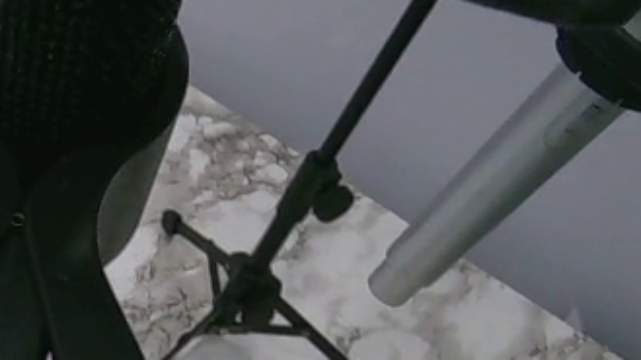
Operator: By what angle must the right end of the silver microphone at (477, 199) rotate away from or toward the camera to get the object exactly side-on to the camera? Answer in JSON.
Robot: {"turn": "away", "degrees": 26}
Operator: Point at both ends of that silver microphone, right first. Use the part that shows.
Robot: (596, 81) and (379, 298)
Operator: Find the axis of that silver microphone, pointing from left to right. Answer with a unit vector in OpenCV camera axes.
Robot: [0.50, -0.70, -0.50]
